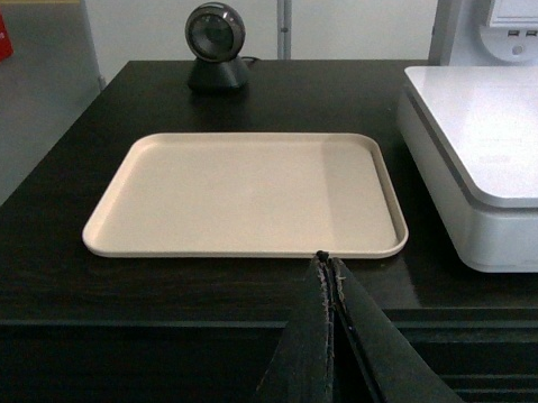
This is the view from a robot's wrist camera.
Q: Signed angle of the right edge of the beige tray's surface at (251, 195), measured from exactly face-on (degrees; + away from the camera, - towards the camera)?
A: -5
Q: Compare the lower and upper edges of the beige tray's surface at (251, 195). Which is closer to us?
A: Lower
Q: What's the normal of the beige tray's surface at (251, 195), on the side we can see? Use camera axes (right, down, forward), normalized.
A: [-0.03, -0.80, -0.60]
